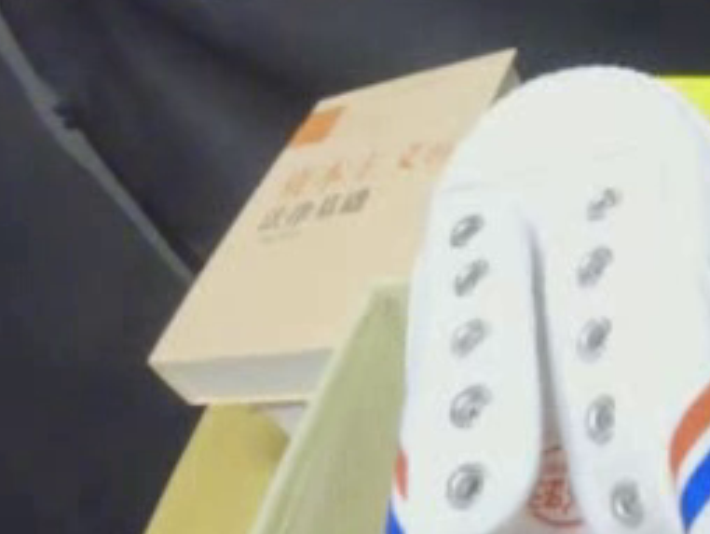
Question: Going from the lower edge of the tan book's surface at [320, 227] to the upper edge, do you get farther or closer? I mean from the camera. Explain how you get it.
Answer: Normal (right, down, forward): x=-0.50, y=-0.70, z=-0.51
Result: Farther

